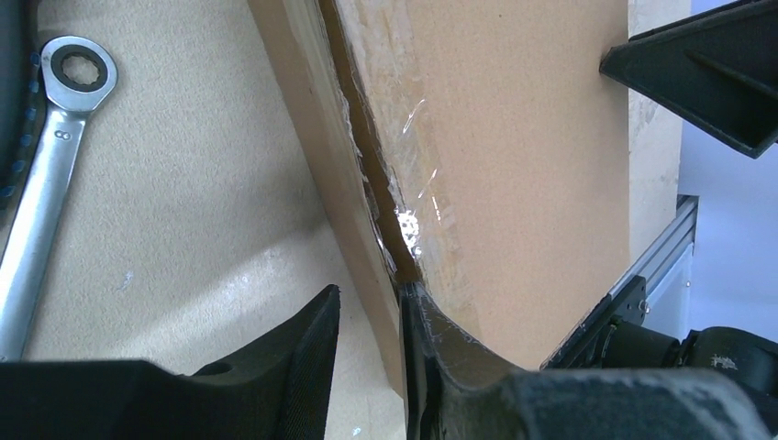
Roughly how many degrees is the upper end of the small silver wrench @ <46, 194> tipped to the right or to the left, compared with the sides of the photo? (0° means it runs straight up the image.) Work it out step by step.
Ends: upper <86, 39>; lower <0, 361>
Result: Right by 15 degrees.
